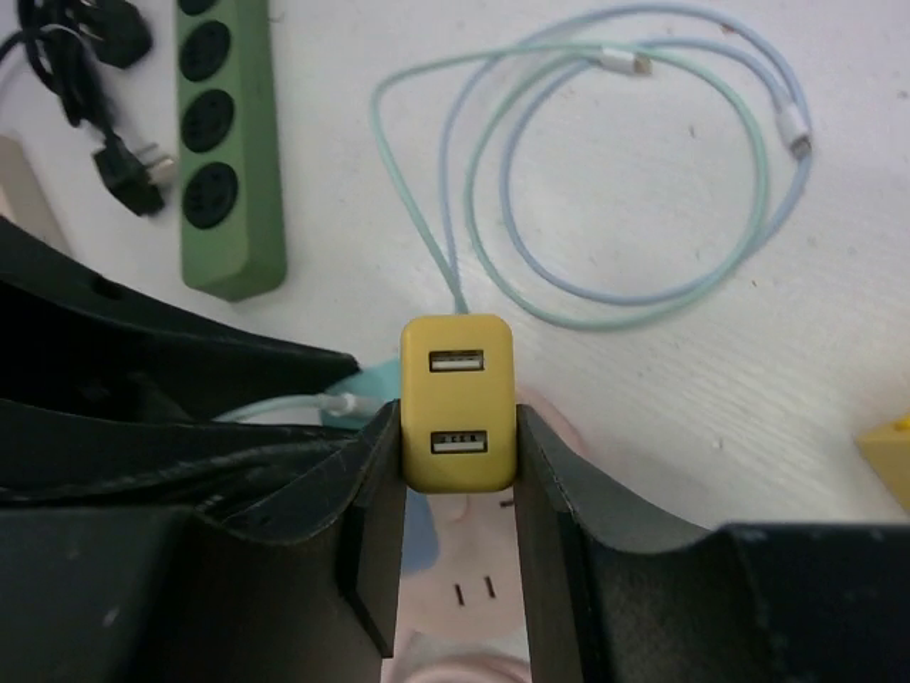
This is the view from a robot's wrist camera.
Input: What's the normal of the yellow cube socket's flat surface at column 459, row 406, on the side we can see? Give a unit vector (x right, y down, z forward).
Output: [-0.04, -0.17, -0.99]
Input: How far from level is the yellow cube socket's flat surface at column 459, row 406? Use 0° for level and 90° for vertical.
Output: 20 degrees.
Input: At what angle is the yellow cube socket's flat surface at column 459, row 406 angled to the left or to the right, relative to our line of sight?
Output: 2 degrees left.
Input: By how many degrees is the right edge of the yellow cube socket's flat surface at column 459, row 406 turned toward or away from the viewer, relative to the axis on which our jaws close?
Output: 1 degree toward.
